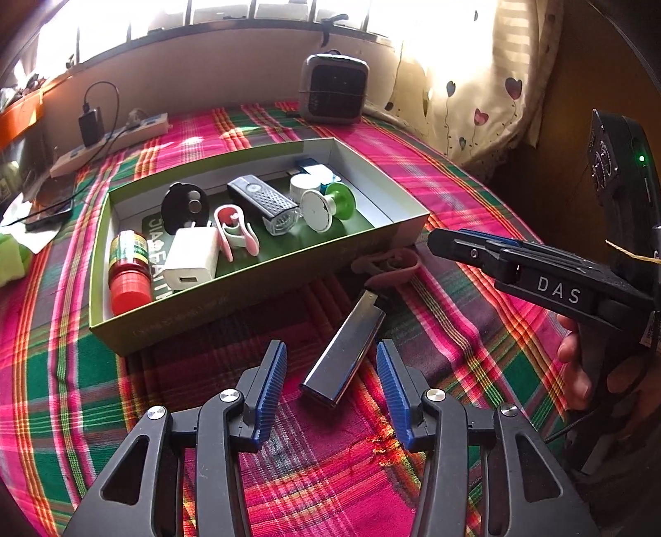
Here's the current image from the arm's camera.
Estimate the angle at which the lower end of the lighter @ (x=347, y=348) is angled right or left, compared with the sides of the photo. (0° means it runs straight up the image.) 31° left
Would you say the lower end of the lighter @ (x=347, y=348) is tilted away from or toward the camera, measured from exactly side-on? Toward the camera
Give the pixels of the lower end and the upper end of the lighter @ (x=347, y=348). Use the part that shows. (x=315, y=399) and (x=378, y=295)
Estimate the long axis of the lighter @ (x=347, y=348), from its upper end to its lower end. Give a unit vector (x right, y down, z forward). [-0.49, 0.59, -0.64]
